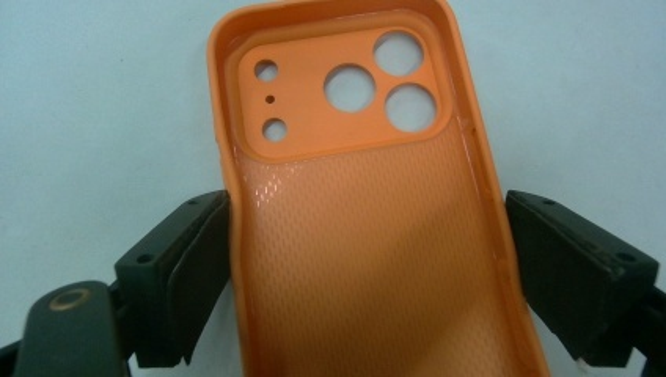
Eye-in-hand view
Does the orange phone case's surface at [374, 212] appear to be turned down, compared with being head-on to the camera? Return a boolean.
False
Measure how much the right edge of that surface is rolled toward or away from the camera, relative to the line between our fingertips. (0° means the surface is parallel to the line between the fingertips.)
0 degrees
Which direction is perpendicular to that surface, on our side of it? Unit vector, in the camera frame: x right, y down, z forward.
(0.00, -0.21, -0.98)
